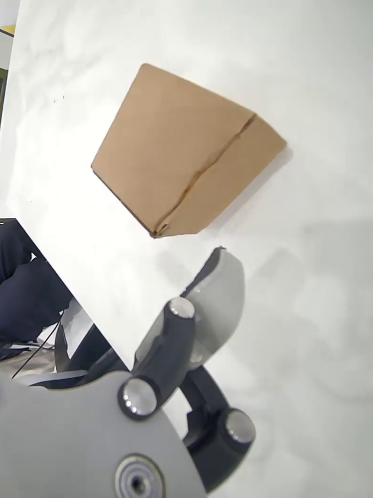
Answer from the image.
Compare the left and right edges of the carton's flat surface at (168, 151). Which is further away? the left edge
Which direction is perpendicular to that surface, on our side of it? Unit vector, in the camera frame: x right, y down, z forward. (-0.41, 0.16, -0.90)
